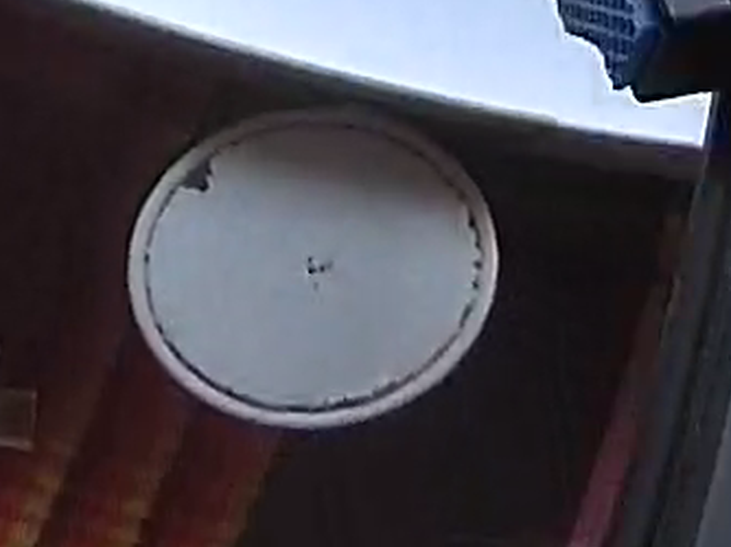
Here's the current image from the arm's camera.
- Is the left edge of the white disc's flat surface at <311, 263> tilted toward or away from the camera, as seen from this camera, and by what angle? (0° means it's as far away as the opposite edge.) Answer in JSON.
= {"direction": "toward", "degrees": 2}
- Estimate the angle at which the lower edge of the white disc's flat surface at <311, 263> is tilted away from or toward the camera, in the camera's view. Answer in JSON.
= {"direction": "away", "degrees": 3}
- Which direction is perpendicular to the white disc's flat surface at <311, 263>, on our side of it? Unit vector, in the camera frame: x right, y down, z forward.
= x=0.08, y=0.07, z=-0.99
